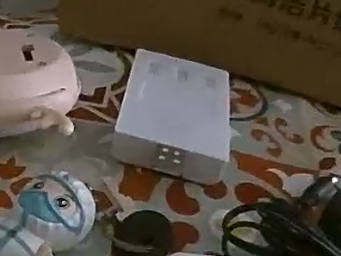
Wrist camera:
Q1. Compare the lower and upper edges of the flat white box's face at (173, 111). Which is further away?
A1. Upper

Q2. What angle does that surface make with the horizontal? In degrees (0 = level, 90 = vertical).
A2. 2°

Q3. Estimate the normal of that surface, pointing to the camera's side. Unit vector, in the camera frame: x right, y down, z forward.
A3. [0.22, -0.78, -0.59]

